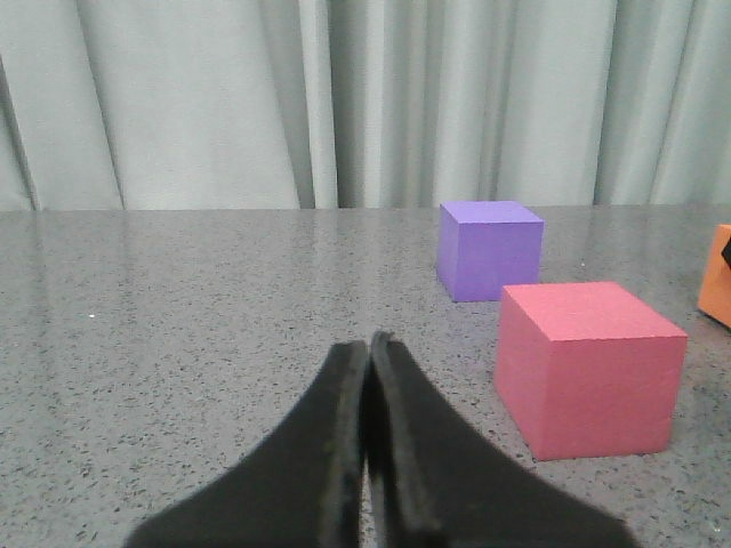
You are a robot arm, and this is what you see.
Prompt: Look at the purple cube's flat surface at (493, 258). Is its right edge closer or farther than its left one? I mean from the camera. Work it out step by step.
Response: Normal (right, down, forward): [0.07, 0.38, -0.92]
Result: farther

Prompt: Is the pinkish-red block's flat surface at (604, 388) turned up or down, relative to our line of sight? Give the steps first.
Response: Normal (right, down, forward): [0.08, 0.36, -0.93]
Result: down

